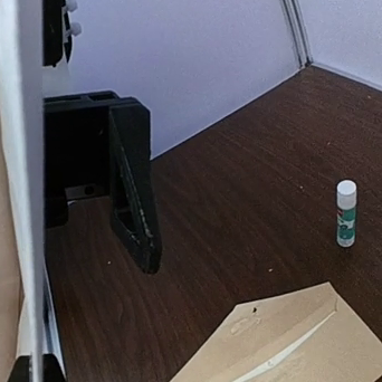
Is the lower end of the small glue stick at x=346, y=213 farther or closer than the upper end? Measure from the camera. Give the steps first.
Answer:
Ends: lower x=345, y=247; upper x=346, y=180
Axis, upper to lower (right, down, forward): [0.28, 0.74, 0.61]
Result: Farther.
